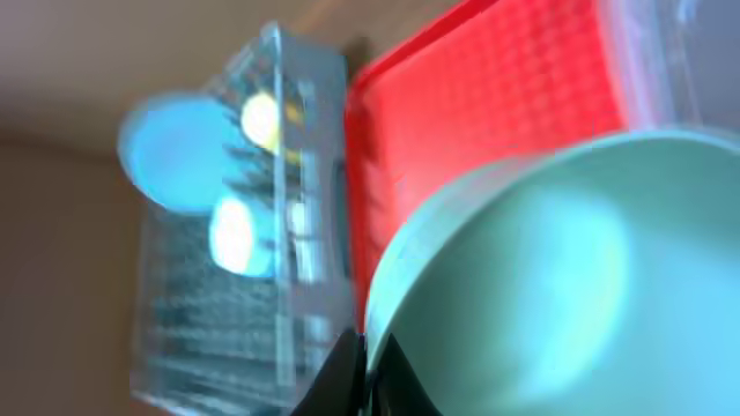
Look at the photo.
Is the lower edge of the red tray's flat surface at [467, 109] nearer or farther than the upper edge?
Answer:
Nearer
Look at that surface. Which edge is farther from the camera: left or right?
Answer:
Left
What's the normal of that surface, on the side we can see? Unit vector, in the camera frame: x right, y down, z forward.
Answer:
x=-0.71, y=-0.12, z=-0.70
